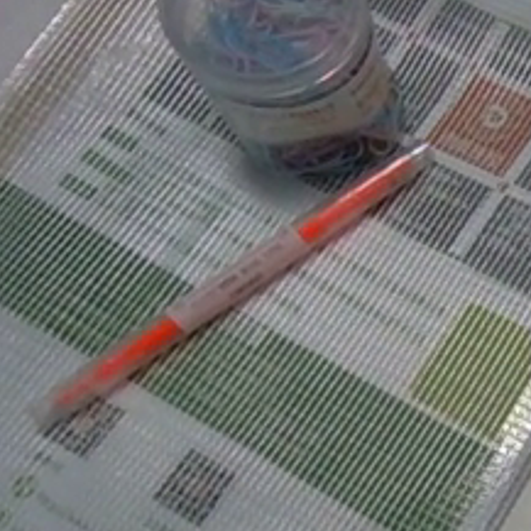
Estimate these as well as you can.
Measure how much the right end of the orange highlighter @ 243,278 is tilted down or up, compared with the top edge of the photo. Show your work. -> Ends: right 431,150; left 36,420
Result: 34 deg up.
